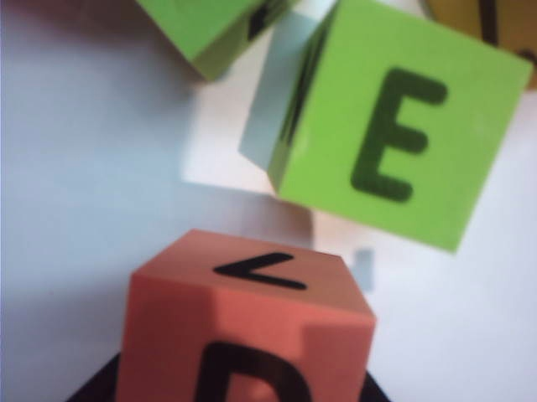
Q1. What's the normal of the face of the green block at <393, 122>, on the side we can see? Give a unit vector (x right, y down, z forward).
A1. x=0.06, y=0.20, z=-0.98

